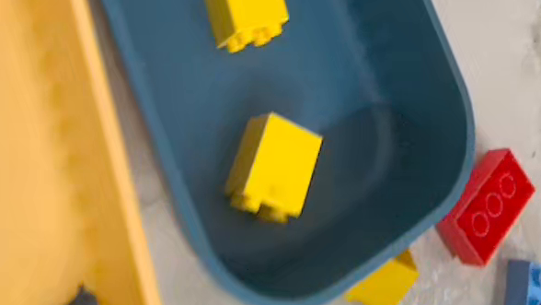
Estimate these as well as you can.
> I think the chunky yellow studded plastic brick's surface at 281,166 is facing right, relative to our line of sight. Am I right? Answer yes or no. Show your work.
Normal (right, down, forward): (0.39, -0.05, -0.92)
Result: Yes.
